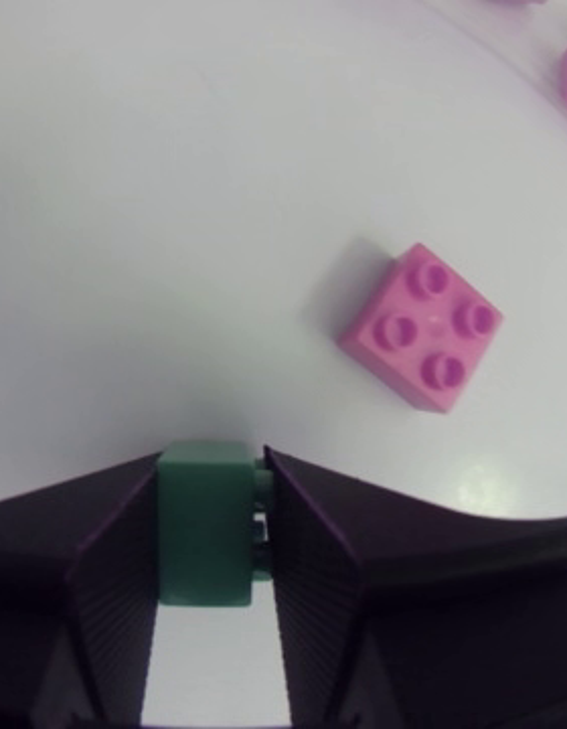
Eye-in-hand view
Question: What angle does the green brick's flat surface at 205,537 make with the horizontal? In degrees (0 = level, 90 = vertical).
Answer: 5°

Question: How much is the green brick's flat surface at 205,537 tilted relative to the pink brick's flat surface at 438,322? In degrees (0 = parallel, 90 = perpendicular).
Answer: 5°

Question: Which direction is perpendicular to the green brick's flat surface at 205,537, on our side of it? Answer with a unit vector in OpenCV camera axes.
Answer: [0.12, 0.04, -0.99]

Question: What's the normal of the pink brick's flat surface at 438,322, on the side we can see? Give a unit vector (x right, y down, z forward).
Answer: [0.07, -0.01, -1.00]

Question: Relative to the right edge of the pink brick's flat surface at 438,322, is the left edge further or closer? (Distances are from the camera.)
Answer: closer

